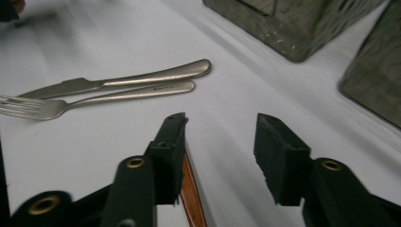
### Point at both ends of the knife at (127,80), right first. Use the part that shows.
(211,69) and (19,95)

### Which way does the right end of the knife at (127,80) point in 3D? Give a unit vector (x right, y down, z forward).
[0.98, -0.10, -0.15]

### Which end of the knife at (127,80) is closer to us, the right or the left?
the right end

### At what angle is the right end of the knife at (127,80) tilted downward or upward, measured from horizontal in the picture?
upward by 8 deg

